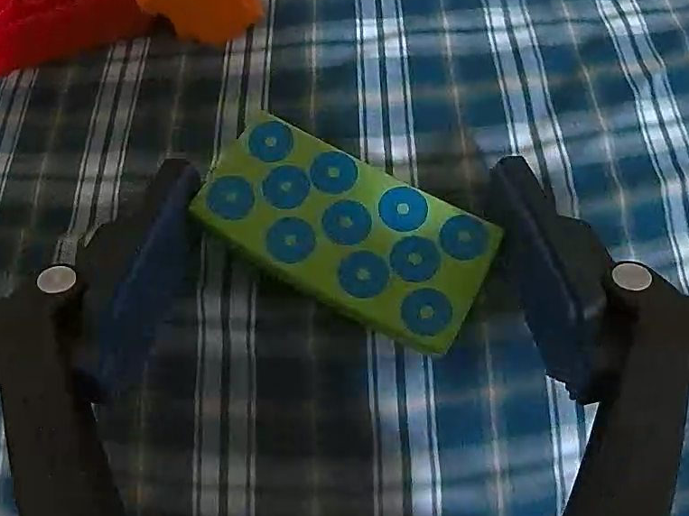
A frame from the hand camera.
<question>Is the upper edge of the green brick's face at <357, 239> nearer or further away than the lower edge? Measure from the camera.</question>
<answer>Further away.</answer>
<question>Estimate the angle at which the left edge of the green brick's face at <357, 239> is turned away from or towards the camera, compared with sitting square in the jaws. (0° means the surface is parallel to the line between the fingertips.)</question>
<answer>Away from the camera by 2°.</answer>
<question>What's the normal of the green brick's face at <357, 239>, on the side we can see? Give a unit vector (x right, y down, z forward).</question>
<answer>x=-0.04, y=-0.23, z=-0.97</answer>
